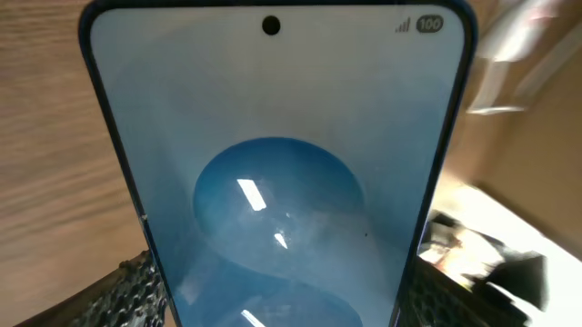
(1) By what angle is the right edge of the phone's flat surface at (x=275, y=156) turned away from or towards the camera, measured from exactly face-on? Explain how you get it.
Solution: Normal (right, down, forward): [-0.04, 0.47, -0.88]
Result: Towards by 5 degrees
